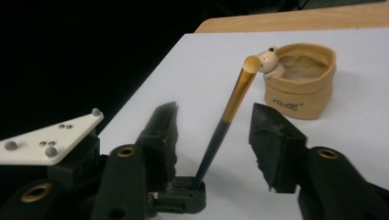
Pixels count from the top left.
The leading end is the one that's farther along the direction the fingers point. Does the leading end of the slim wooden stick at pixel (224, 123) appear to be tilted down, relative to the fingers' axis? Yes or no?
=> Yes
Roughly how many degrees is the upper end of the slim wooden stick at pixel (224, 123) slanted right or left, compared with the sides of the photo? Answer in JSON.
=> {"direction": "right", "degrees": 25}
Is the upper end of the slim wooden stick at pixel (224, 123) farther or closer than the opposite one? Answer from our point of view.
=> Closer
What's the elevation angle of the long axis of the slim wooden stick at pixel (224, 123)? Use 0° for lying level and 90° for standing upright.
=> 47 degrees
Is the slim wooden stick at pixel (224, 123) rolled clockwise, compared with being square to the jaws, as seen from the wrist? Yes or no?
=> Yes
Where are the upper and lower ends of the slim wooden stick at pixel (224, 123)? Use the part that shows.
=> (256, 56) and (193, 189)
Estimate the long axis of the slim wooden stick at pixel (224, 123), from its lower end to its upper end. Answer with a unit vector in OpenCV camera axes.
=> (0.27, -0.79, -0.56)
